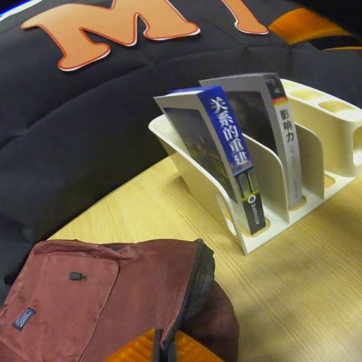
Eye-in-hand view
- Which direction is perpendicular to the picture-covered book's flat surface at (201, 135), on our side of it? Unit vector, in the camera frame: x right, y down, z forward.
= x=-0.86, y=0.49, z=-0.15
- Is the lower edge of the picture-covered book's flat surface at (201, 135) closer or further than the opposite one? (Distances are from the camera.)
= further
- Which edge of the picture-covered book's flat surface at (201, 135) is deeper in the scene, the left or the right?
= the left edge
